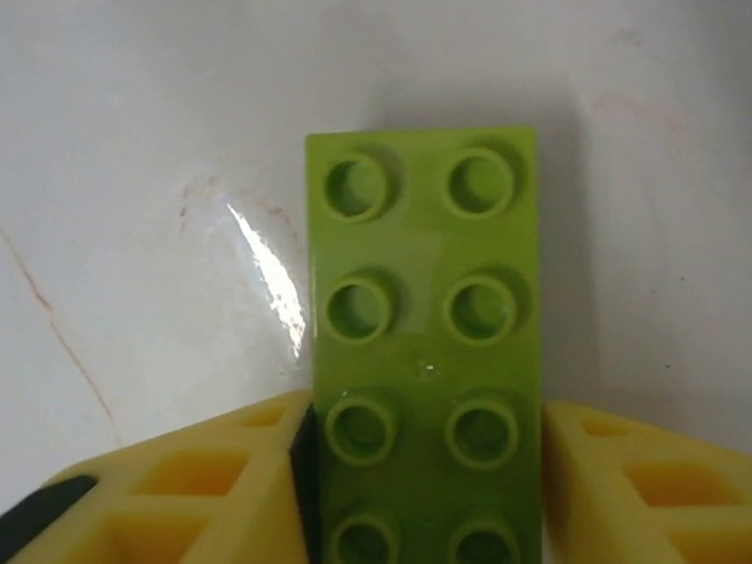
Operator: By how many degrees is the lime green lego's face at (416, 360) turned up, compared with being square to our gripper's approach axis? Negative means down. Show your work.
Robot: Normal (right, down, forward): (-0.19, 0.15, -0.97)
Fingers: (0.09, -0.54, 0.83)
Result: 24
